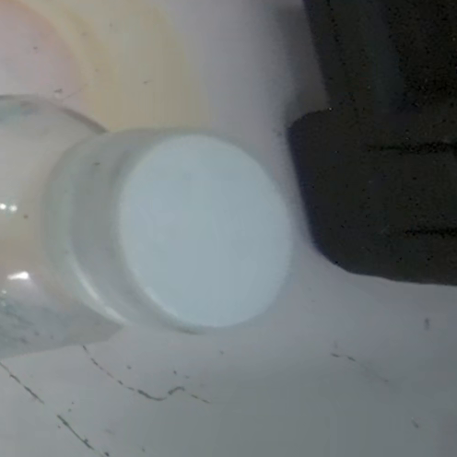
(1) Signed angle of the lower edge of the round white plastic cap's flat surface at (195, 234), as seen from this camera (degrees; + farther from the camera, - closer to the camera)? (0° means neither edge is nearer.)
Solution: 2
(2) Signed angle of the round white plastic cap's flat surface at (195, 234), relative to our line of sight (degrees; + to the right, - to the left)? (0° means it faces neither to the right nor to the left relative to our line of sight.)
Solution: 47
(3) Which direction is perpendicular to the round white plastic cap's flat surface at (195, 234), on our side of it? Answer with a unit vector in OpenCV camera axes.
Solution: x=0.75, y=0.02, z=-0.66
